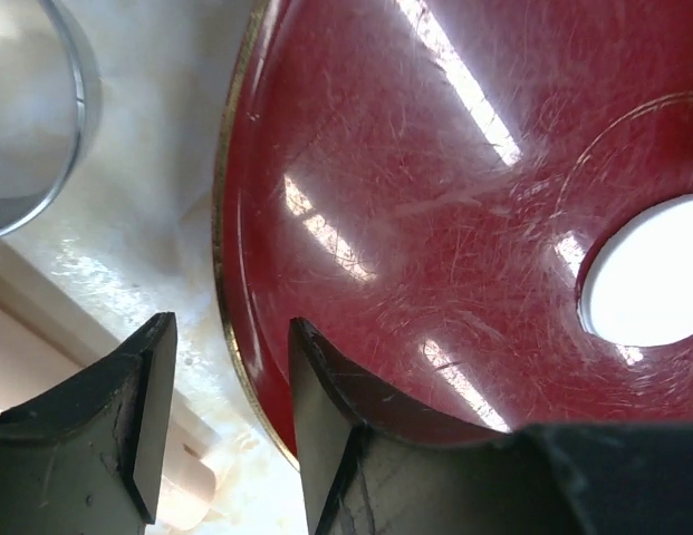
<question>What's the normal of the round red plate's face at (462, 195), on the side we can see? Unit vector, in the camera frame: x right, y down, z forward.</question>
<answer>(0.29, 0.39, -0.87)</answer>
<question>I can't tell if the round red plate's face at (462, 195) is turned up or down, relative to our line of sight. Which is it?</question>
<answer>Down</answer>
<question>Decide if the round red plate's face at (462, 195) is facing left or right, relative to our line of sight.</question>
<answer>Right</answer>
